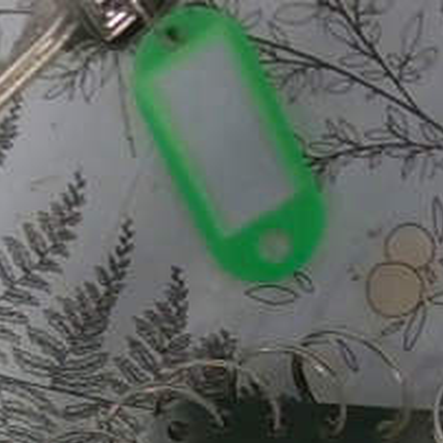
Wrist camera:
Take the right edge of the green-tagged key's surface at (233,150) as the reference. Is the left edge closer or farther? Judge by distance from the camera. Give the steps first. Normal (right, down, forward): [-0.19, -0.02, -0.98]
Result: Farther.
